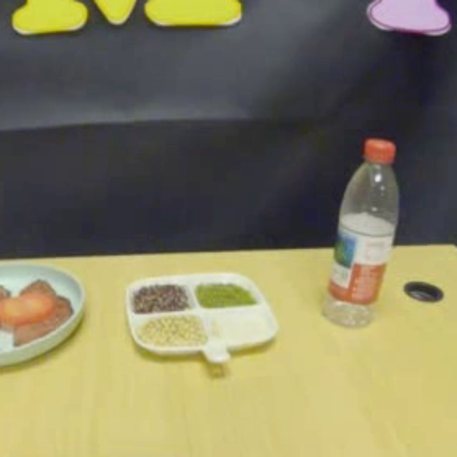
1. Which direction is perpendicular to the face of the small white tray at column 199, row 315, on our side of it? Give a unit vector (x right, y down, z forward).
[0.04, -0.92, -0.38]
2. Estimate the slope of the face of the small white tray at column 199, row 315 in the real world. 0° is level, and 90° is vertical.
1 degree
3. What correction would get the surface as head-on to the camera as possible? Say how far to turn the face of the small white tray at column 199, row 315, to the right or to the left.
Turn it left by 2 degrees
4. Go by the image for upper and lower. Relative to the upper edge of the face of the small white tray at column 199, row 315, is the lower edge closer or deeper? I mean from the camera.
Closer
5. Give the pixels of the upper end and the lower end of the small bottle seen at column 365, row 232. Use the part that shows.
column 379, row 139 and column 345, row 325
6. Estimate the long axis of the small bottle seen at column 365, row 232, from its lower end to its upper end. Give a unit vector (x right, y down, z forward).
[0.09, -0.96, -0.25]
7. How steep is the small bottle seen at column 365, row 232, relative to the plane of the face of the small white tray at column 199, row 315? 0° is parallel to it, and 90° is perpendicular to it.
82 degrees
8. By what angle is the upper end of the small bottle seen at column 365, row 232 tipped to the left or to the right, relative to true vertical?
Right by 1 degree
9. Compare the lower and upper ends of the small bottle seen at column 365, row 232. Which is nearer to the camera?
Upper
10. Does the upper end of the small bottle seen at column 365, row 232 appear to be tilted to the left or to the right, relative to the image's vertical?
Right
